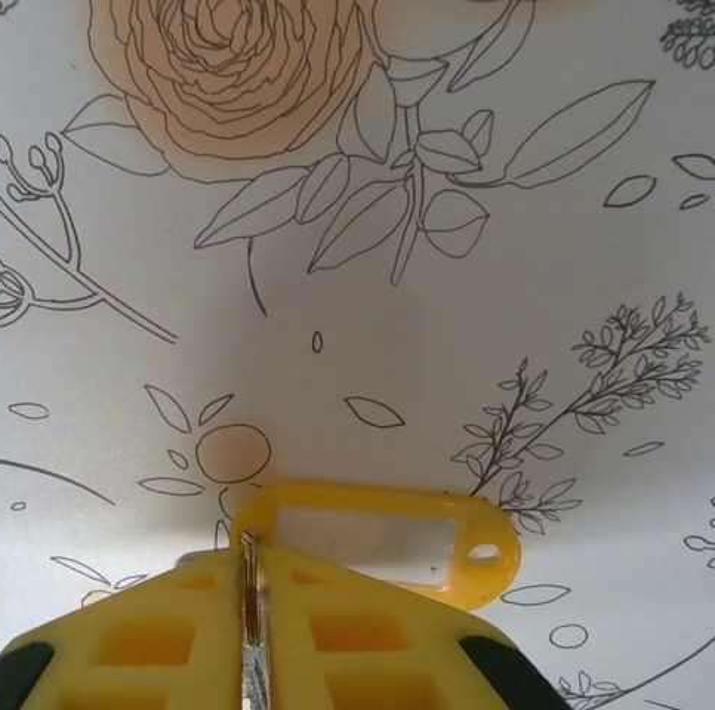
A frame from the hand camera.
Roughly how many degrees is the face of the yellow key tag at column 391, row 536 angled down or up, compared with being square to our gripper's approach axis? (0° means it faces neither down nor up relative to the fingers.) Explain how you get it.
Normal (right, down, forward): x=0.08, y=0.31, z=-0.95
Fingers: x=-0.18, y=-0.42, z=0.89
Result: Up by 7 degrees.

